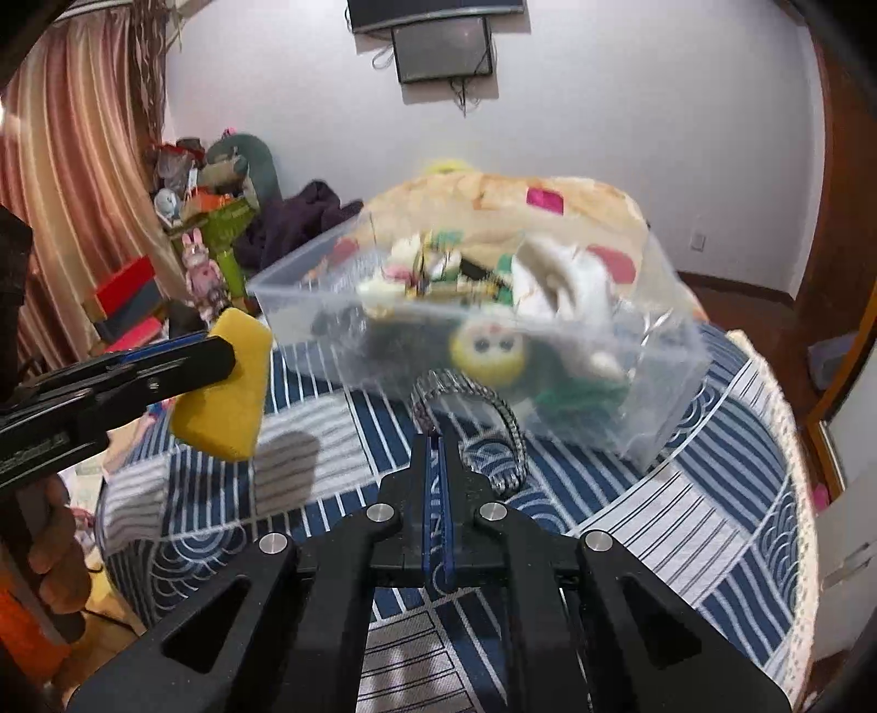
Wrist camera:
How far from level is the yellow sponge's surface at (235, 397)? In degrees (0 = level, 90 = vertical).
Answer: 61°
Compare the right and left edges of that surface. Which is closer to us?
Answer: left
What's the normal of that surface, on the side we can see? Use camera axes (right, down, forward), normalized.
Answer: [0.69, -0.13, -0.71]
